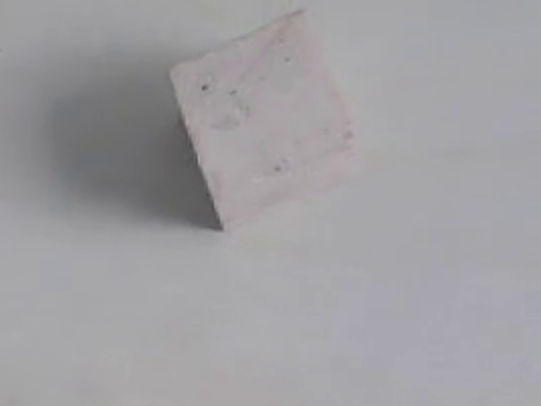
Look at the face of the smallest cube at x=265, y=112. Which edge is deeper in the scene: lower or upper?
the upper edge

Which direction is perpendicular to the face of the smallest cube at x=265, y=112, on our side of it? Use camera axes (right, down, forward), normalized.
x=-0.02, y=-0.22, z=-0.98

